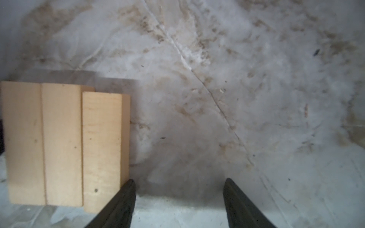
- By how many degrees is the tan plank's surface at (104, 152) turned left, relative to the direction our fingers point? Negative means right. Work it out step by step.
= Normal (right, down, forward): x=-0.02, y=0.11, z=-0.99
Fingers: x=-0.03, y=-0.46, z=0.89
Result: 3
